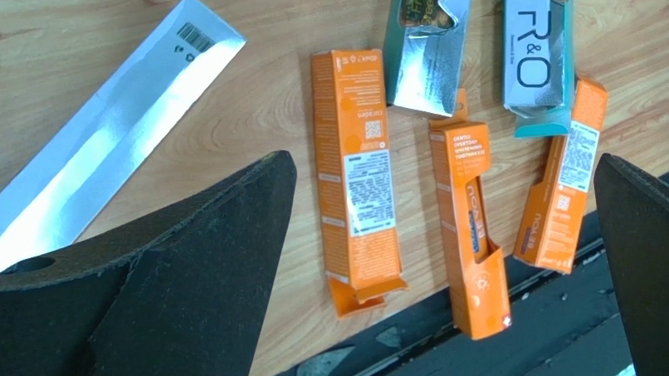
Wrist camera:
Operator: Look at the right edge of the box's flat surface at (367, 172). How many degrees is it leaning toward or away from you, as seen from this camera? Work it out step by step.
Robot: Normal (right, down, forward): x=0.37, y=0.12, z=-0.92
Result: away from me by 25 degrees
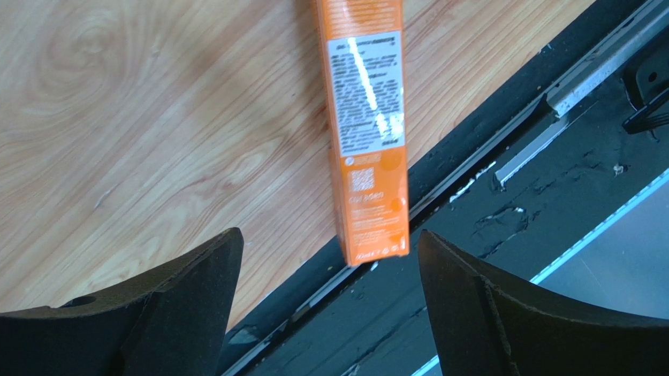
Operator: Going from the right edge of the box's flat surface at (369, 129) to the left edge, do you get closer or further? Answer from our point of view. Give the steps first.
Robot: Normal (right, down, forward): x=0.21, y=0.38, z=-0.90
Result: closer
